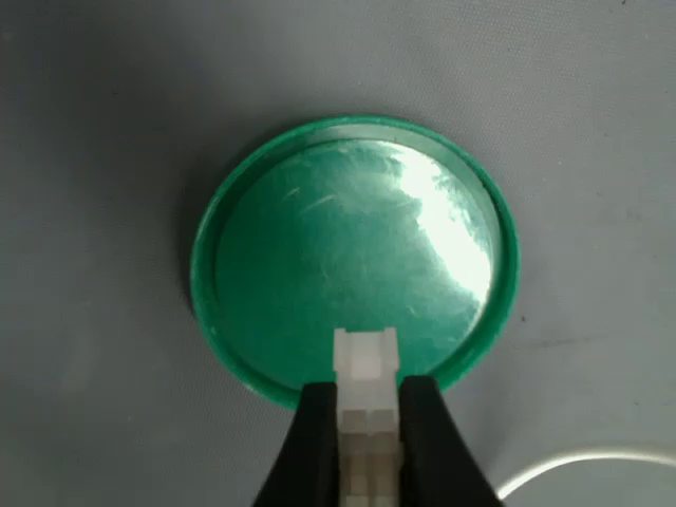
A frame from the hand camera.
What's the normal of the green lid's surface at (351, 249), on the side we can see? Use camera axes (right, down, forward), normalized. (0.01, 0.38, -0.93)
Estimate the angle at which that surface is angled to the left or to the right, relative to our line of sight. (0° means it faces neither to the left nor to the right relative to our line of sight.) Right by 2 degrees.
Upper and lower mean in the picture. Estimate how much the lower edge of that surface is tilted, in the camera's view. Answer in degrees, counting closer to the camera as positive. -22
